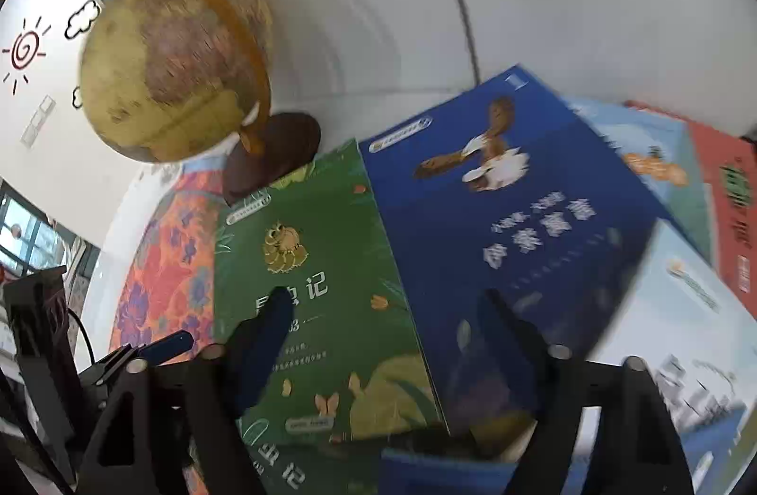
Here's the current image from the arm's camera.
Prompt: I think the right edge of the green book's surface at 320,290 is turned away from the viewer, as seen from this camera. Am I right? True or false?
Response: false

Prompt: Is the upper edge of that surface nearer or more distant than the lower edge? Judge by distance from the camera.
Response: more distant

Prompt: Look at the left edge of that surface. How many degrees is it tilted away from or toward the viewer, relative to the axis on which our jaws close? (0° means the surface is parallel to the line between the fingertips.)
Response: 21° away from the viewer

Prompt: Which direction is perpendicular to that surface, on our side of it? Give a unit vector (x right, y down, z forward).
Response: (-0.37, -0.40, -0.84)

